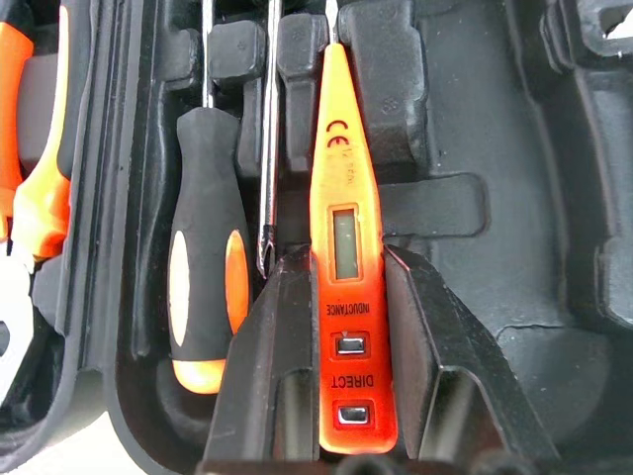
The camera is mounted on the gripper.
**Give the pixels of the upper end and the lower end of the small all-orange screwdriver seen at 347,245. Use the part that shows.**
336,41 and 357,453

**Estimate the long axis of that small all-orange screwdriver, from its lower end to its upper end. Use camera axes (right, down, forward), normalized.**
(-0.03, -0.97, 0.25)

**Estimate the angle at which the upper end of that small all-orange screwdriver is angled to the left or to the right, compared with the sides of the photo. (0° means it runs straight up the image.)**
Left by 3 deg

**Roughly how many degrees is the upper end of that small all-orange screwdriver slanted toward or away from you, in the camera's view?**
Away by 17 deg

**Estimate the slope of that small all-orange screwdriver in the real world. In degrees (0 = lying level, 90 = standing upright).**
7 deg

